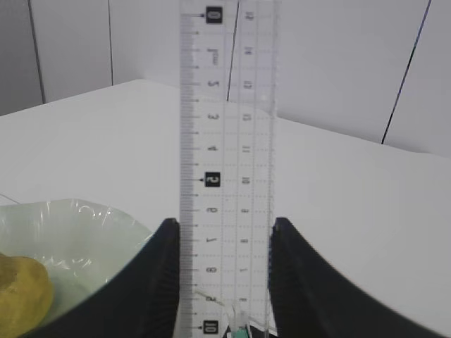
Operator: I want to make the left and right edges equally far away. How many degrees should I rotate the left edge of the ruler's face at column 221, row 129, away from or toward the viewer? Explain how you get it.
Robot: Normal (right, down, forward): (0.01, 0.05, -1.00)
Result: 0 degrees
